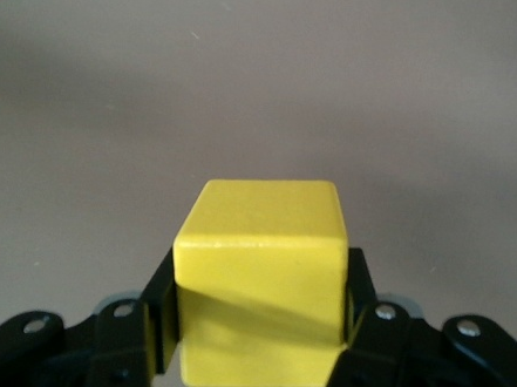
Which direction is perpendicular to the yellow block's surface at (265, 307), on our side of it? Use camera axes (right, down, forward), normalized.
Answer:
x=-0.07, y=0.34, z=-0.94
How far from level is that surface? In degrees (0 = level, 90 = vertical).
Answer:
4 degrees
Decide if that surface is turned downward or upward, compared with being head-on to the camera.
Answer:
down
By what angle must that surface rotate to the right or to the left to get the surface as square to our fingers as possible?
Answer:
0 degrees
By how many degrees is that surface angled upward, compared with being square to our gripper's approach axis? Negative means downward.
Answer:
-3
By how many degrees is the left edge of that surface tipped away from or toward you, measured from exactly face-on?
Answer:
3 degrees away
